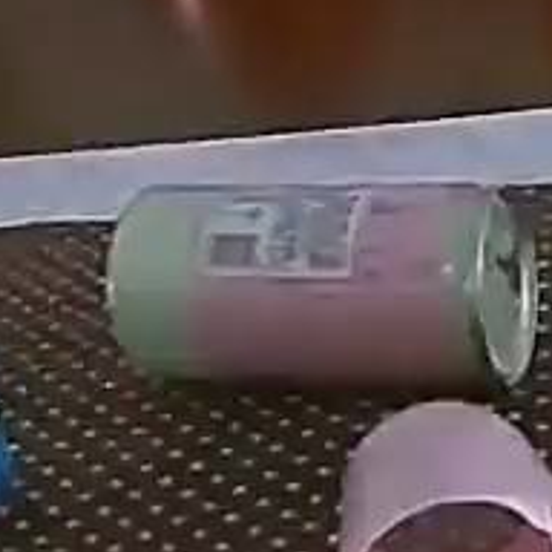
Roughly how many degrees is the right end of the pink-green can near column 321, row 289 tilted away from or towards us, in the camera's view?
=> 20 degrees towards us
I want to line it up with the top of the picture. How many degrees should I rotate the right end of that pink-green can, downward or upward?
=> 0 degrees
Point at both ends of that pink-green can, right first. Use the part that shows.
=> column 536, row 288 and column 106, row 285
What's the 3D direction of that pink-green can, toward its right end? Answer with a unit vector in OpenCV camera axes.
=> x=0.93, y=0.00, z=-0.36
